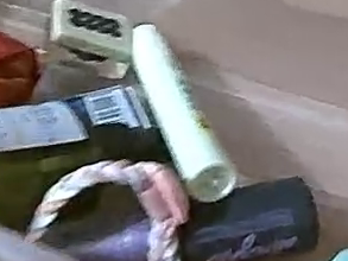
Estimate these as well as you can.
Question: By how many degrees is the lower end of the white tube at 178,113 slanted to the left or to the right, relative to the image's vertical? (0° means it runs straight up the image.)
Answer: 26 deg right

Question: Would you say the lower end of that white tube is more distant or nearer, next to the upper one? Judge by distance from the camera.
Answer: Nearer

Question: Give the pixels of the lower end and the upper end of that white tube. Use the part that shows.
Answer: 219,200 and 136,26

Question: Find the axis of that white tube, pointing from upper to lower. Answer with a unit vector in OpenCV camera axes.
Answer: x=0.24, y=0.53, z=-0.81

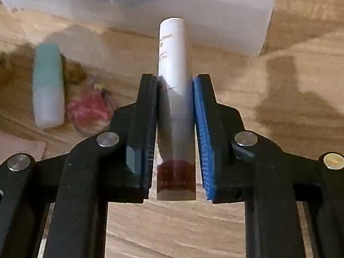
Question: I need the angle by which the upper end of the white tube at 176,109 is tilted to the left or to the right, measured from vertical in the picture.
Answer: 2 deg left

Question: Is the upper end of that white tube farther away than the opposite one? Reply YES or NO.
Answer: YES

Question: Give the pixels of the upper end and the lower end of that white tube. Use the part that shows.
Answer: 173,17 and 178,200

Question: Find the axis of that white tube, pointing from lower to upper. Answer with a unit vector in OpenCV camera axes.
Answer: x=-0.02, y=-0.93, z=0.38

